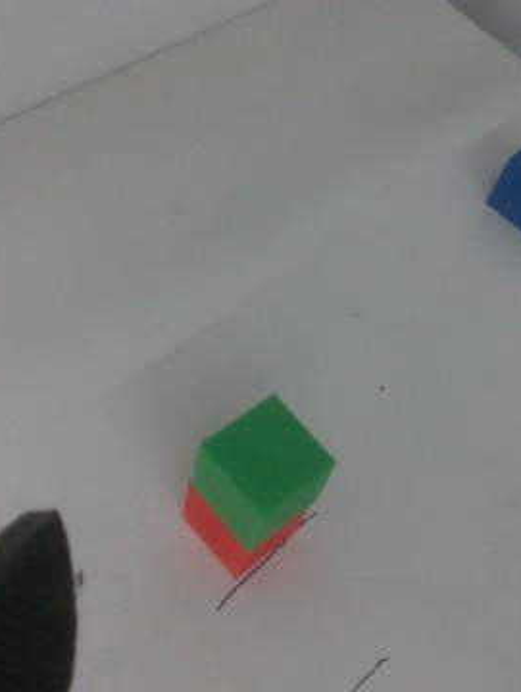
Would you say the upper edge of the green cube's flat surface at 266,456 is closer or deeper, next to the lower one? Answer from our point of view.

Deeper

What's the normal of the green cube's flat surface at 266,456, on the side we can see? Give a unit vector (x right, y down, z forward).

x=0.11, y=-0.50, z=-0.86

